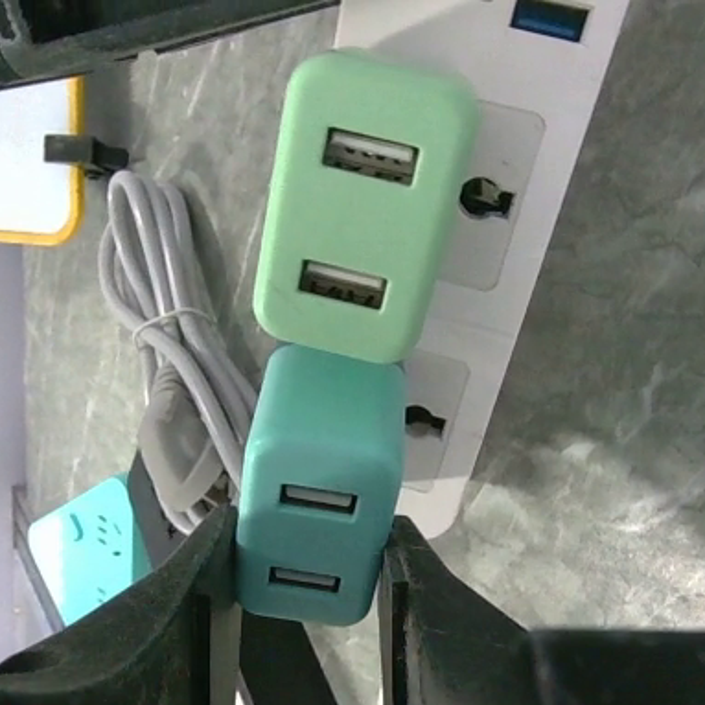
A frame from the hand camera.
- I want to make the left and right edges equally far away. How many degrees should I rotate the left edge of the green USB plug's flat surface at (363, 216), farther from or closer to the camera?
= turn it 3° closer to the camera
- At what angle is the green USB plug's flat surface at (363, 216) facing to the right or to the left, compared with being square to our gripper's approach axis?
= 4° to the left
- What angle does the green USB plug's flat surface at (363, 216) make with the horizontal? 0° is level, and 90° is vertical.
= 52°
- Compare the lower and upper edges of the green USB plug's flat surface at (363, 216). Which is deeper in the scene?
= the lower edge
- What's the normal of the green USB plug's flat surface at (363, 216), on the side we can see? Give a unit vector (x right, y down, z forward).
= [-0.07, 0.33, -0.94]
